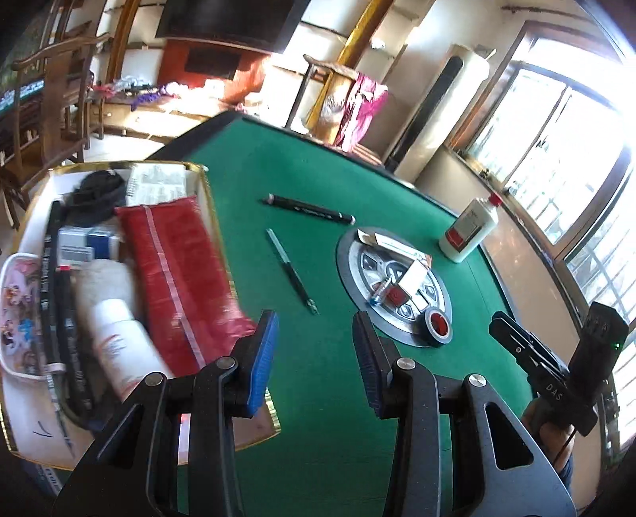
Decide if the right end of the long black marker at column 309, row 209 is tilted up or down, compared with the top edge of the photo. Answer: down
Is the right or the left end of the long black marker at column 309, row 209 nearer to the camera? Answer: left
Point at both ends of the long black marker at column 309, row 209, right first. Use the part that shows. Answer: column 355, row 221 and column 263, row 197
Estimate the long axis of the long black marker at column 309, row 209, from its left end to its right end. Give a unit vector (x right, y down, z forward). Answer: x=0.92, y=0.18, z=0.35
